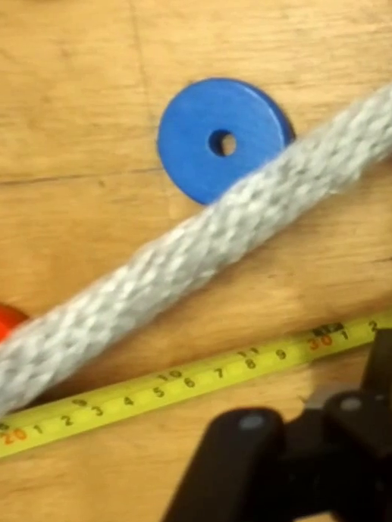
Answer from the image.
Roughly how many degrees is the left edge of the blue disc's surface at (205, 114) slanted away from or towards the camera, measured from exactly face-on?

away by 20°

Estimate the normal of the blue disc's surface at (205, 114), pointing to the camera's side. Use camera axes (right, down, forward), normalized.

[-0.37, 0.13, -0.92]

